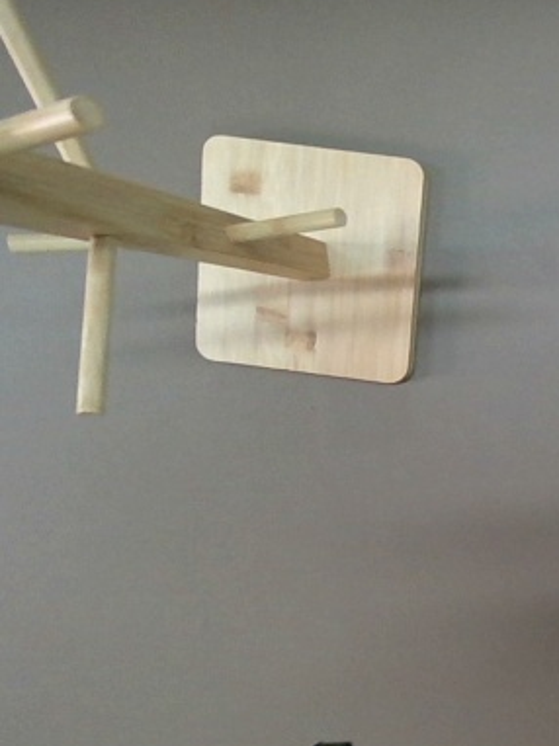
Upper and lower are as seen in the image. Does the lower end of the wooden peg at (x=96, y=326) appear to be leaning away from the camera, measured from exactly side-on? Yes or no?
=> no
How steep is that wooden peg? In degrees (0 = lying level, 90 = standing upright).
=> 19 degrees
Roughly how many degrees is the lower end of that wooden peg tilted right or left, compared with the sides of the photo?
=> 4 degrees left
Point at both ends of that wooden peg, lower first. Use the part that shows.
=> (x=90, y=413) and (x=103, y=236)
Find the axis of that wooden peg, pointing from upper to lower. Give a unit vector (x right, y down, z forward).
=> x=-0.04, y=0.95, z=-0.31
